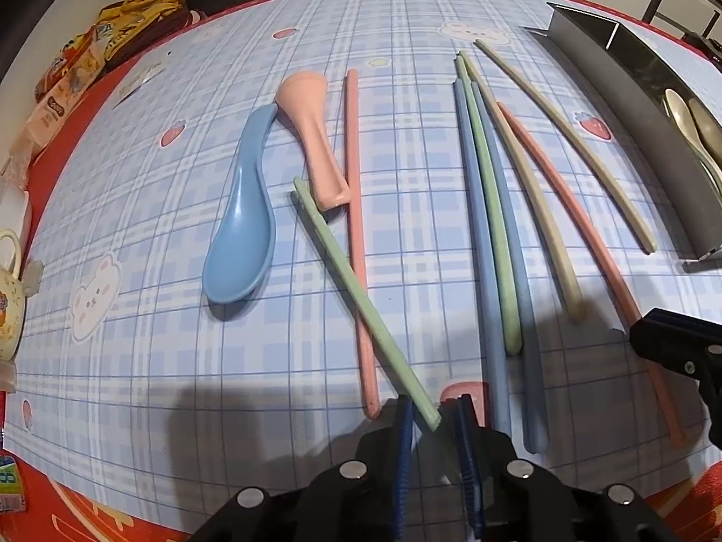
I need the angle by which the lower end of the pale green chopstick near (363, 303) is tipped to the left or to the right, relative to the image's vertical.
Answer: Right by 30°.
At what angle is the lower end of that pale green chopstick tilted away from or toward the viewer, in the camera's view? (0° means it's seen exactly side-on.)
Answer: Toward by 23°.
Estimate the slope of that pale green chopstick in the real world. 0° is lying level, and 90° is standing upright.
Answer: 2°.
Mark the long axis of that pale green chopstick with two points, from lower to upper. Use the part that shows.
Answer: (438, 427) and (294, 178)
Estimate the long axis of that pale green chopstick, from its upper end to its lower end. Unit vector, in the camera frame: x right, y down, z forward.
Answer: [0.46, 0.78, -0.41]
